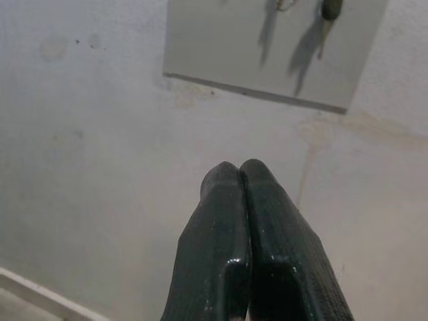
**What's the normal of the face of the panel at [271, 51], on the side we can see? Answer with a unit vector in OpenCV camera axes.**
x=-0.37, y=0.39, z=-0.85

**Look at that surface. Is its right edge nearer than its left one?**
yes

